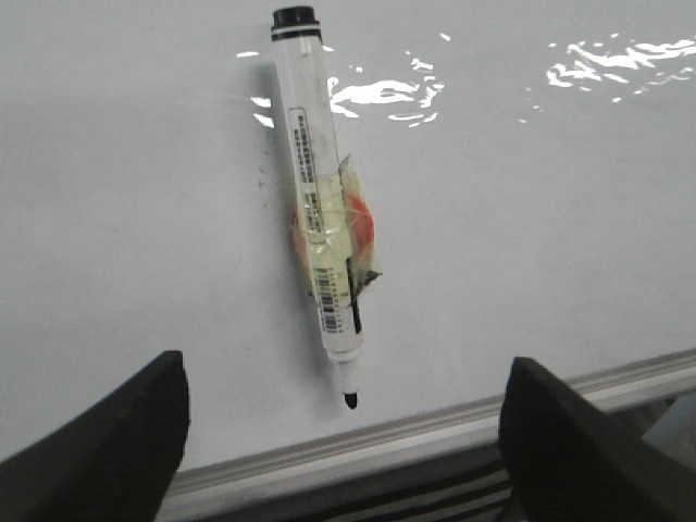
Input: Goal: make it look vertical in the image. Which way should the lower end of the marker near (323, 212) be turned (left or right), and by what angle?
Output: turn it 9 degrees left
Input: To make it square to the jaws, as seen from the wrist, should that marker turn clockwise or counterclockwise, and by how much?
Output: turn it 10 degrees clockwise
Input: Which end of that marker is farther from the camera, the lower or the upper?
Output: lower
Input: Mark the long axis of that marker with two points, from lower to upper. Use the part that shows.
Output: (353, 408) and (291, 7)
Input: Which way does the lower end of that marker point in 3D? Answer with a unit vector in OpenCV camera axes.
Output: [0.14, 0.94, 0.30]
